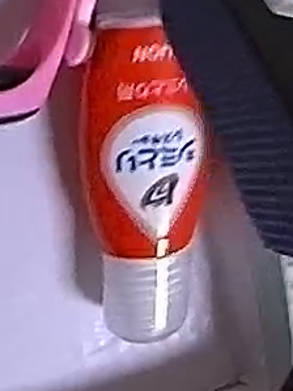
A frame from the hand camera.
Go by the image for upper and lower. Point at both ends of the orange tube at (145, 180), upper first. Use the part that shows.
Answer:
(132, 17) and (151, 341)
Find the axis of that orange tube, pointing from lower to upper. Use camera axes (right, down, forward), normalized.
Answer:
(-0.09, -0.93, -0.36)
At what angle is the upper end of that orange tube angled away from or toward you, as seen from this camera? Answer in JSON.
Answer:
{"direction": "toward", "degrees": 21}
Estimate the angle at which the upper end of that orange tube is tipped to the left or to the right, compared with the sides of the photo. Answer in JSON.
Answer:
{"direction": "left", "degrees": 3}
